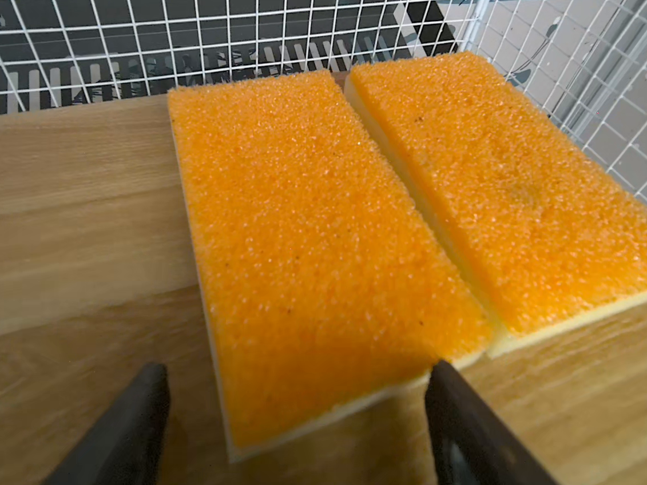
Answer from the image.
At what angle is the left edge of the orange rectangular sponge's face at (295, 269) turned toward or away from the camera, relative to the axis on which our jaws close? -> Toward the camera by 4°
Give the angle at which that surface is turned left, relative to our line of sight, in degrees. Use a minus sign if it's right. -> -5
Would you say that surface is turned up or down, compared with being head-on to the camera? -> Up
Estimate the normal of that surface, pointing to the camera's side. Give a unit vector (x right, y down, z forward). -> [0.14, -0.55, -0.82]
